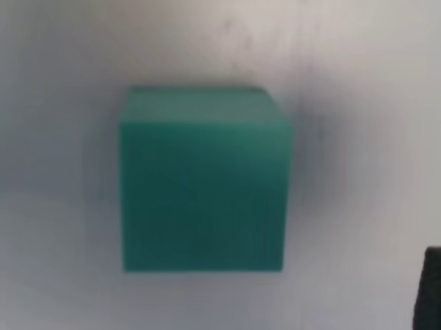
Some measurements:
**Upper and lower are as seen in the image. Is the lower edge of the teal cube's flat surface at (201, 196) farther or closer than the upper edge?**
farther

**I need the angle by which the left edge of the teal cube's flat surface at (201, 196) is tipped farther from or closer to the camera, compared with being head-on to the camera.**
closer by 4°

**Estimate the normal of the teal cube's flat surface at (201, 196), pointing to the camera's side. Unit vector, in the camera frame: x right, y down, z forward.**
[0.10, 0.38, -0.92]

